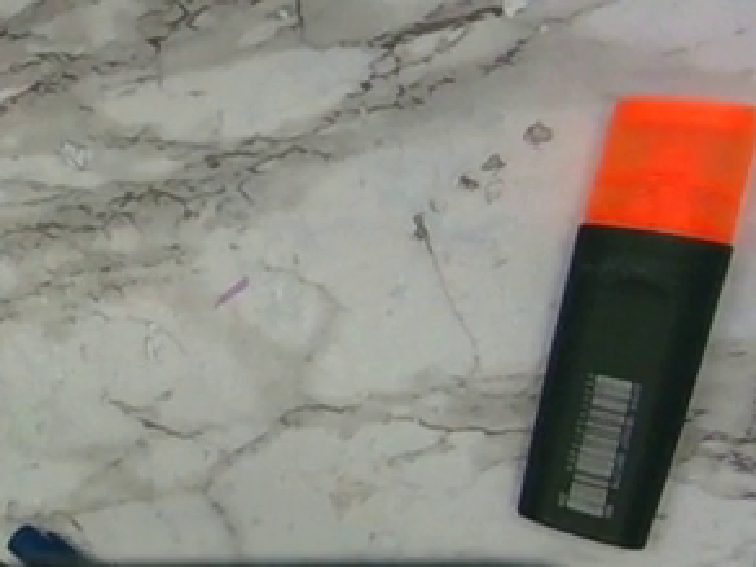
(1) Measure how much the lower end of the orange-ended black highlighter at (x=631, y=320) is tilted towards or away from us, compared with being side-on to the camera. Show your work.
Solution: Ends: lower (x=577, y=536); upper (x=686, y=98)
Axis, upper to lower (right, down, forward): x=-0.21, y=0.98, z=-0.06
Result: towards us by 4°
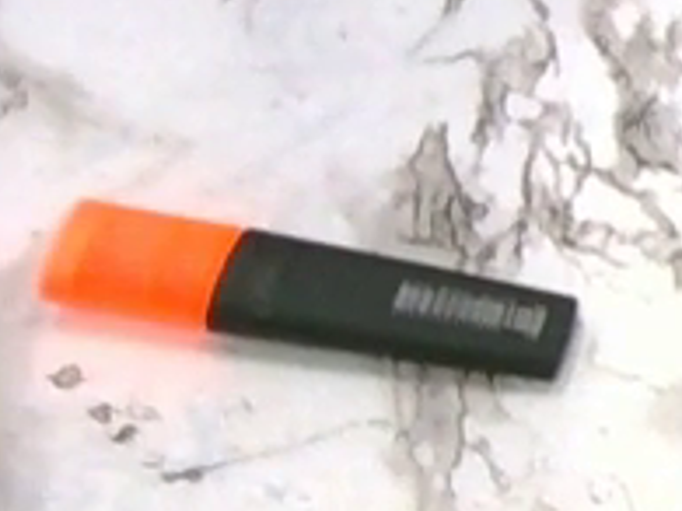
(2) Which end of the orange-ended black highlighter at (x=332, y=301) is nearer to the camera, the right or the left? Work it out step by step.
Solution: Ends: right (x=569, y=344); left (x=50, y=250)
Axis, left to right (right, down, forward): x=0.94, y=0.22, z=-0.25
Result: the right end
